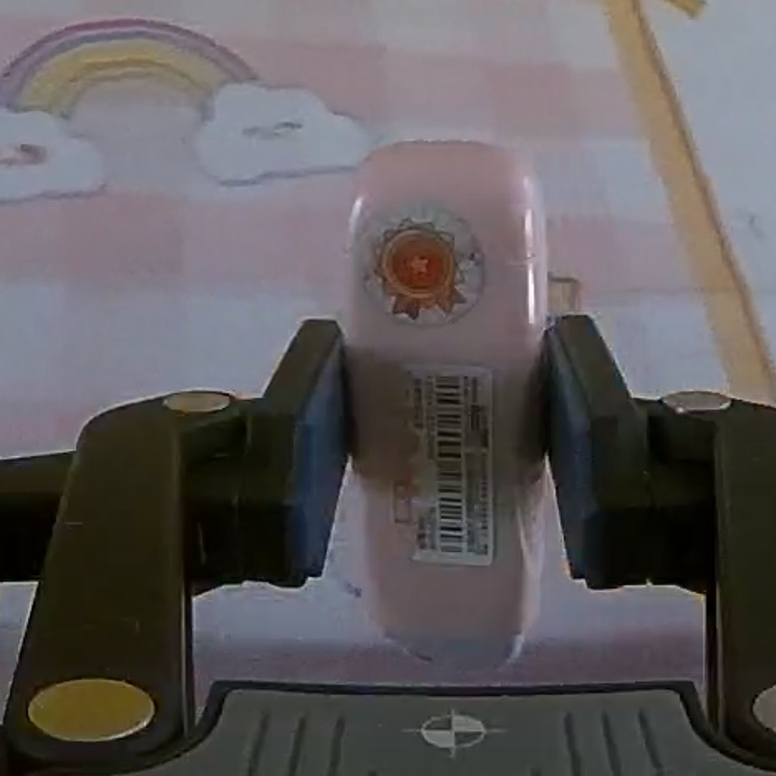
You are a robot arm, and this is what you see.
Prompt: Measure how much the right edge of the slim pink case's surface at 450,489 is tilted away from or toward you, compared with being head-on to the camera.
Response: toward by 4 deg

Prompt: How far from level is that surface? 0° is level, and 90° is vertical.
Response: 61 deg

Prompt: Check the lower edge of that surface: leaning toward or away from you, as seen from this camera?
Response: away

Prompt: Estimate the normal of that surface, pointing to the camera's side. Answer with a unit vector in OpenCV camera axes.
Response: x=-0.10, y=0.46, z=-0.88

